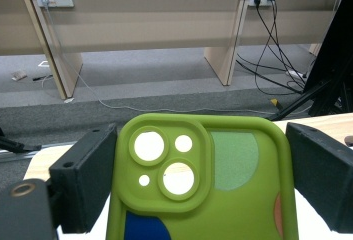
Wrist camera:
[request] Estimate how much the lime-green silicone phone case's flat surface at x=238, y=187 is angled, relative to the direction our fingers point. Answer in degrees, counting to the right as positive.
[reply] 1
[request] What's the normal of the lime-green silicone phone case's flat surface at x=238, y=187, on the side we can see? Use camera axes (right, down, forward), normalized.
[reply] x=-0.02, y=-0.18, z=-0.98
